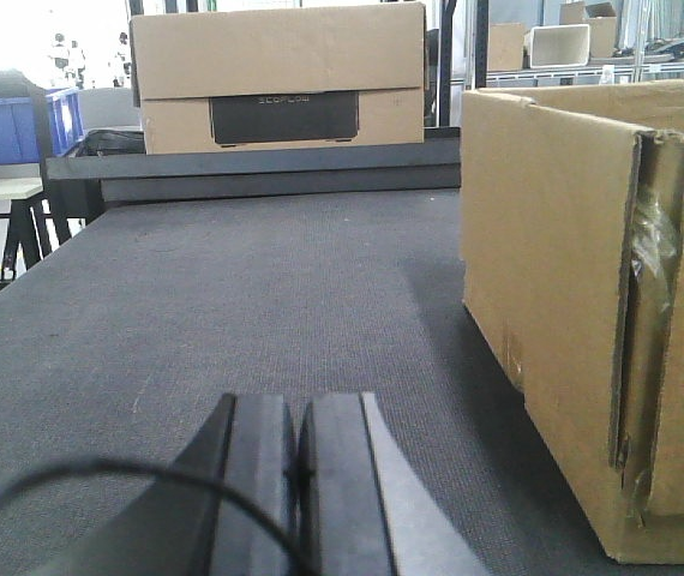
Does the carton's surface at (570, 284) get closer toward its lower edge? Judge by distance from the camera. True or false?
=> false
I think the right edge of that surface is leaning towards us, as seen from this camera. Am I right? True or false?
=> true
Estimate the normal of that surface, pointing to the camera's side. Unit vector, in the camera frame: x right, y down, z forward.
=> x=-1.00, y=0.09, z=0.00
